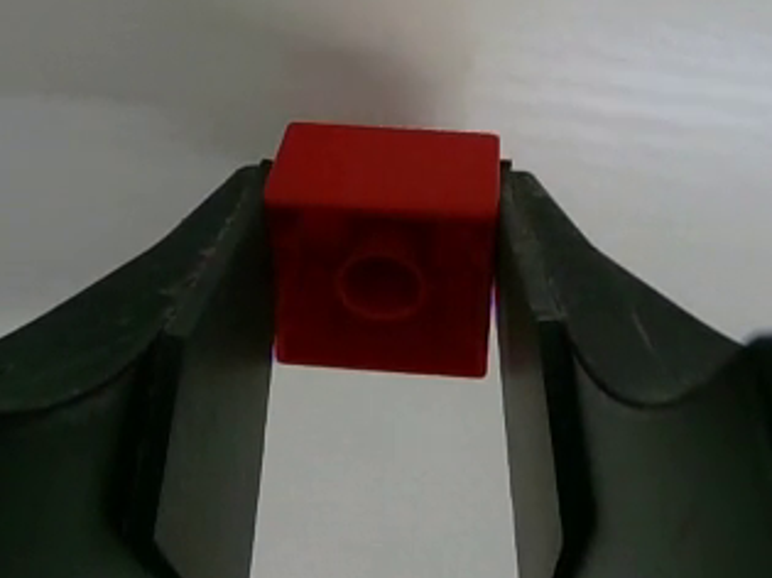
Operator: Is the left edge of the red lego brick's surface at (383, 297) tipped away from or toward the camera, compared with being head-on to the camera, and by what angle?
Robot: 8 deg away.
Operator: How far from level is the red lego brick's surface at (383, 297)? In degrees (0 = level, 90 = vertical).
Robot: 11 deg.
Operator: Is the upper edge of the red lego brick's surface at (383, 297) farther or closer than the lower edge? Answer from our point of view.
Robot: Closer.
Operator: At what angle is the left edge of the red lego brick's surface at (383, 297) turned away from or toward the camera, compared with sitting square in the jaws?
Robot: 4 deg away.
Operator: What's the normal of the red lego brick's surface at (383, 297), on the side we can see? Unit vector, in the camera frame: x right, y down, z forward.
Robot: x=-0.10, y=0.66, z=-0.75
